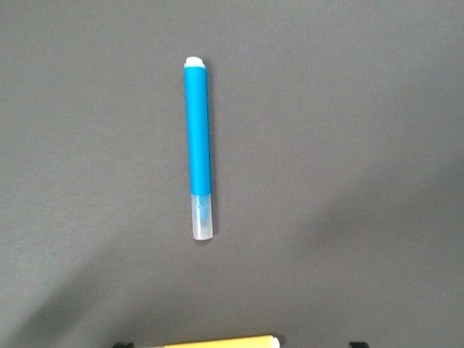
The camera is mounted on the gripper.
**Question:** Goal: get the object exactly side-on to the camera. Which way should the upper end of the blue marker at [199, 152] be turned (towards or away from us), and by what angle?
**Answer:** Turn it 1 degree away from us.

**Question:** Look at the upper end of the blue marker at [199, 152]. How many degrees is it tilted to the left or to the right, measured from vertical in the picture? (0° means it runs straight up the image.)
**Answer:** 3 degrees left.

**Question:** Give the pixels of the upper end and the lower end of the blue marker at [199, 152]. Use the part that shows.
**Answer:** [194, 56] and [203, 239]

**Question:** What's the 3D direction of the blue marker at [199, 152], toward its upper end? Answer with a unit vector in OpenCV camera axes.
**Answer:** (-0.03, -1.00, -0.08)

